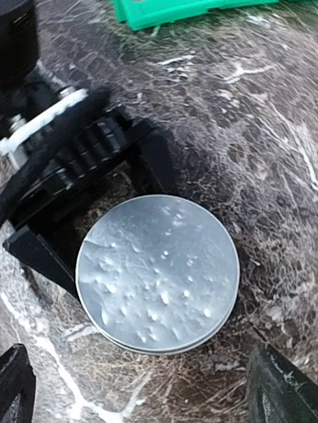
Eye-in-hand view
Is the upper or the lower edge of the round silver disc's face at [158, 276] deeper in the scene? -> the upper edge
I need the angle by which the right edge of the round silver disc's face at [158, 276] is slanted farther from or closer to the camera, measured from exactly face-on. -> closer to the camera by 3 degrees
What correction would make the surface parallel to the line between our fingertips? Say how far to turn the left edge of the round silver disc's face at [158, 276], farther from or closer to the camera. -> turn it closer to the camera by 6 degrees
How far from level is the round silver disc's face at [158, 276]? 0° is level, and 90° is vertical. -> 3 degrees
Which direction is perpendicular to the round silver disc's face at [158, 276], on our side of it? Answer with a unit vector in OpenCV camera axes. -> x=-0.06, y=-0.45, z=-0.89
